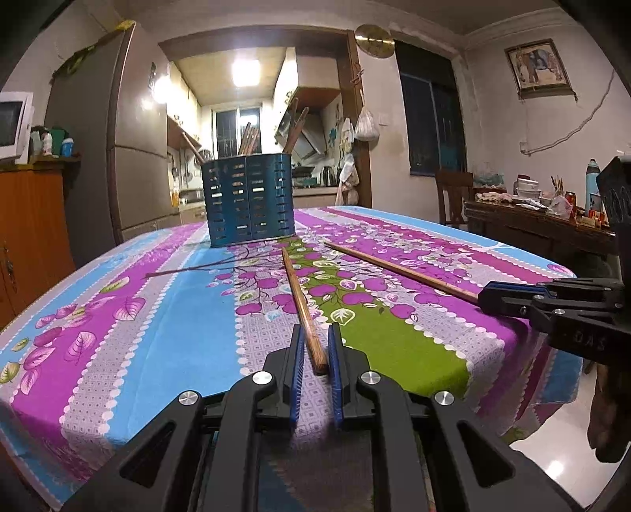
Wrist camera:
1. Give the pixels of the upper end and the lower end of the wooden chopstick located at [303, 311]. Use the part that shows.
[283, 247] and [325, 375]
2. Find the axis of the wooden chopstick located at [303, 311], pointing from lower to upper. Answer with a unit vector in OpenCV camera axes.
x=-0.20, y=-0.29, z=0.94
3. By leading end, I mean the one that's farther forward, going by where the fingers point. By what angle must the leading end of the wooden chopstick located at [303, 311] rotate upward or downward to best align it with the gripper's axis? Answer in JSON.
{"turn": "down", "degrees": 5}
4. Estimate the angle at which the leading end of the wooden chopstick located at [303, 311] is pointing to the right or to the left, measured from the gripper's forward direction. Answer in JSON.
{"direction": "left", "degrees": 11}
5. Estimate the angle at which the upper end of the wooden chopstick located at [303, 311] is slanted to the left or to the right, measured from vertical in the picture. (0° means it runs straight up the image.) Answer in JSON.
{"direction": "left", "degrees": 18}
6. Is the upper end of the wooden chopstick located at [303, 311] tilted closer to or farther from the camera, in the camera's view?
farther
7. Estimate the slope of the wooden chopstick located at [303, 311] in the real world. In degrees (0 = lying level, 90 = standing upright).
1°
